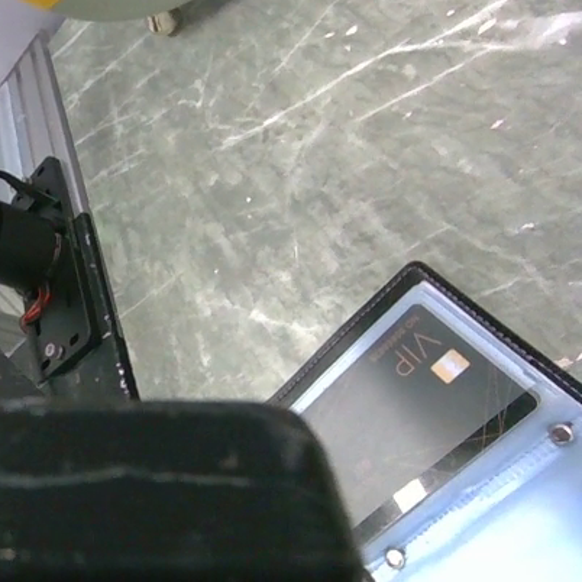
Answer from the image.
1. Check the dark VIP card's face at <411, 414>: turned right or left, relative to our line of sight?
left
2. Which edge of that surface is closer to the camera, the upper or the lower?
the lower edge
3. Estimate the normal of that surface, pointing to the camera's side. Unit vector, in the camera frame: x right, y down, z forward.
x=-0.57, y=-0.26, z=-0.78
